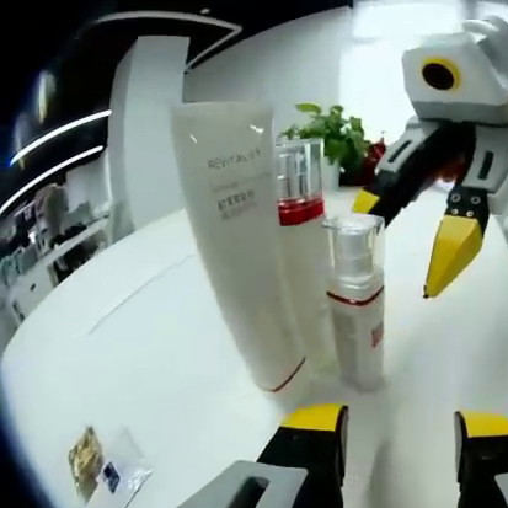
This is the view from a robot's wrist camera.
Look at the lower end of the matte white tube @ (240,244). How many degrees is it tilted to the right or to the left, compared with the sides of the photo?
To the right by 10 deg.
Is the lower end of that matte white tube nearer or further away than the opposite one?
Further away.
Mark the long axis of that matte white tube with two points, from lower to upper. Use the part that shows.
(284,389) and (230,94)
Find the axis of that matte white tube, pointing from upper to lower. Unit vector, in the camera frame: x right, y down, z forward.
x=0.21, y=0.94, z=0.27
